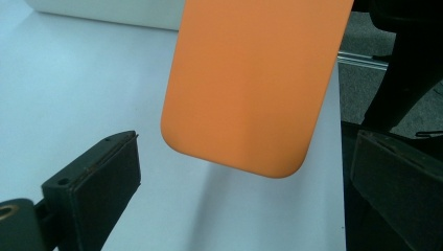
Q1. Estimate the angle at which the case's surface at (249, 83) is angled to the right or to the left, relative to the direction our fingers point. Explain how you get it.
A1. Normal (right, down, forward): x=-0.12, y=0.13, z=-0.98
Fingers: x=0.00, y=-0.30, z=0.95
Result: to the left by 7°

